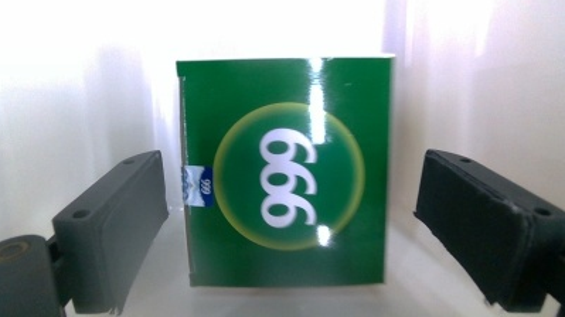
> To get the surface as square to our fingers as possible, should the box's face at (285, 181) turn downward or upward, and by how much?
Turn it downward by 9°.
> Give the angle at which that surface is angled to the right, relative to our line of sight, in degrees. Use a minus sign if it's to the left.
1
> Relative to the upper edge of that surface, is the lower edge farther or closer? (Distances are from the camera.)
Farther.
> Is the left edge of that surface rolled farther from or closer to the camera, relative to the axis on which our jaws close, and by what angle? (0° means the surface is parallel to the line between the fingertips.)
Farther from the camera by 3°.
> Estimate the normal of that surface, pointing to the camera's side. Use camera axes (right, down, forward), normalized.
x=0.02, y=0.19, z=-0.98
